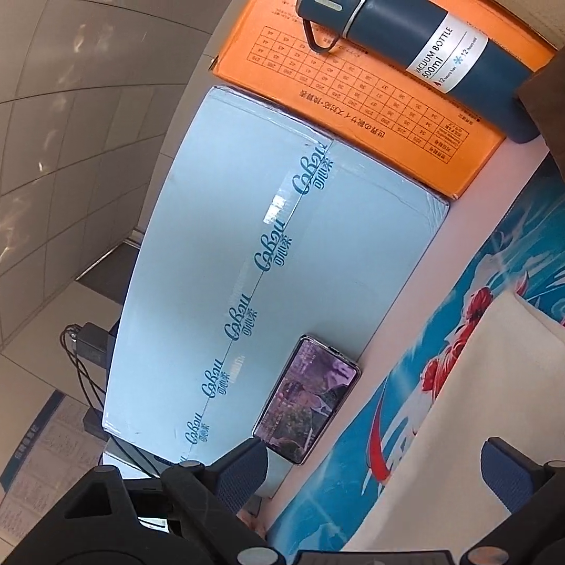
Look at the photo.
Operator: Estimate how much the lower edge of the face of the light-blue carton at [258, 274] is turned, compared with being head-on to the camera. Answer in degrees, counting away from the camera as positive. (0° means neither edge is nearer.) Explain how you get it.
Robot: Normal (right, down, forward): (-0.12, 0.29, -0.95)
Result: 16
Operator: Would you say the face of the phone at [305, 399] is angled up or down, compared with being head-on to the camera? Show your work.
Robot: Normal (right, down, forward): (-0.39, 0.17, -0.90)
Result: down
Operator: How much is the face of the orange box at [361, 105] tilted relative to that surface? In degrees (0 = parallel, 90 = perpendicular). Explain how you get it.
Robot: Normal (right, down, forward): (-0.23, 0.49, -0.84)
Other normal: (-0.39, 0.17, -0.90)
Result: 21°
